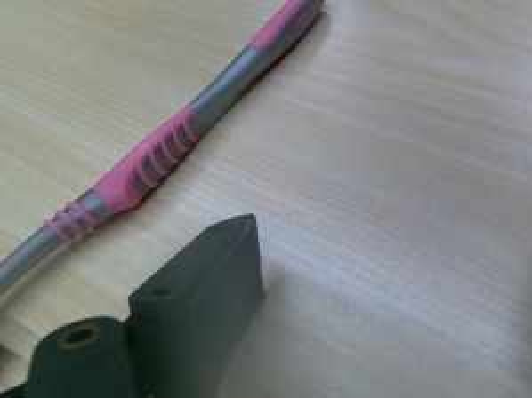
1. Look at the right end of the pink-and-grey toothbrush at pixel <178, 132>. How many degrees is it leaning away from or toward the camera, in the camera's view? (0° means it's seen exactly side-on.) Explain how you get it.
Ends: right <322, 0>; left <0, 293>
Axis, left to right (right, down, forward): (0.63, -0.74, 0.24)
Result: 16 deg away
